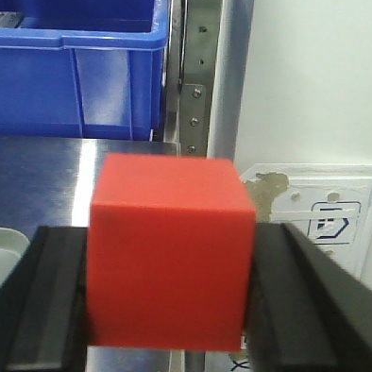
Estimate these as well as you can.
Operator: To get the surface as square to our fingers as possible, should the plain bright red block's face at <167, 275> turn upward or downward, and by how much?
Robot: turn it 1° upward
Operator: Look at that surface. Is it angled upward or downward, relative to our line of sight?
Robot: downward
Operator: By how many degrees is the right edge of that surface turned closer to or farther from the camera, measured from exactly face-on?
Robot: 6° farther from the camera
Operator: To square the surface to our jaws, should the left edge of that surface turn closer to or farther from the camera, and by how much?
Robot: turn it 3° farther from the camera
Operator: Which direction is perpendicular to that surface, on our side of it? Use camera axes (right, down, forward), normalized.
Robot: x=0.11, y=0.48, z=-0.87
